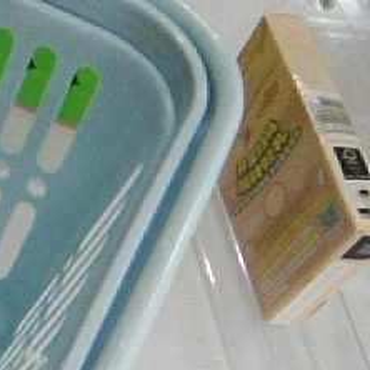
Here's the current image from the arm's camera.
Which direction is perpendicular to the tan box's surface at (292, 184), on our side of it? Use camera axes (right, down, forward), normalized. [-0.87, -0.08, -0.48]
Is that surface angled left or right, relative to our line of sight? left
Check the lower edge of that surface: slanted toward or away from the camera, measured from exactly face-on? toward
